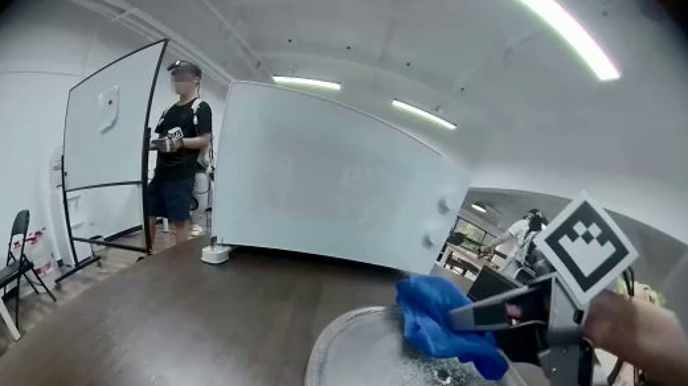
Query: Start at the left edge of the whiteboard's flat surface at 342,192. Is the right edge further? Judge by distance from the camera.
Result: yes
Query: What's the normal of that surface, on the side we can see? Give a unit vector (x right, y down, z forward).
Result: [0.32, 0.08, -0.94]
